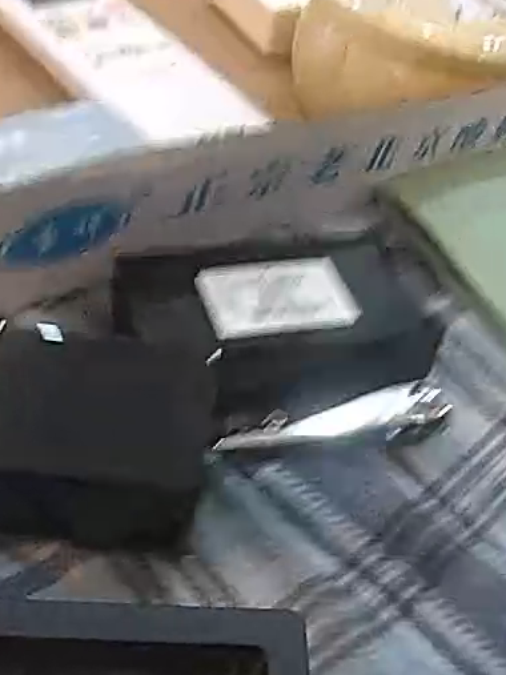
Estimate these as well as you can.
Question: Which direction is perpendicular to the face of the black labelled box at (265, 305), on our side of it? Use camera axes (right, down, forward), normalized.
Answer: [0.15, -0.69, -0.71]

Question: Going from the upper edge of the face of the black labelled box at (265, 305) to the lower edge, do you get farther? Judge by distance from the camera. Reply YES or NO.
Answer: NO

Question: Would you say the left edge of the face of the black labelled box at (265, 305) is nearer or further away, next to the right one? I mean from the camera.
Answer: nearer

